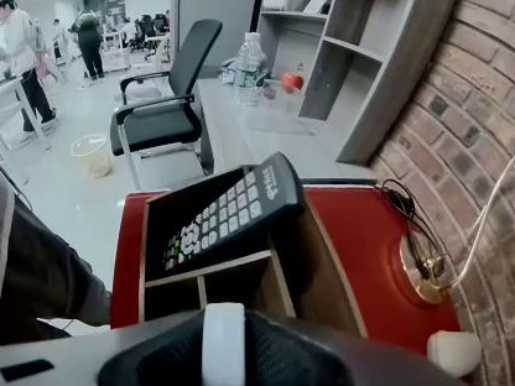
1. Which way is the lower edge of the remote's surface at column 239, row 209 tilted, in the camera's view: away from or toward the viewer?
Toward the viewer
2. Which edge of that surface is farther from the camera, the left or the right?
The left edge
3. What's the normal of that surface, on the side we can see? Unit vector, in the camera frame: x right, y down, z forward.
[-0.63, -0.42, -0.65]
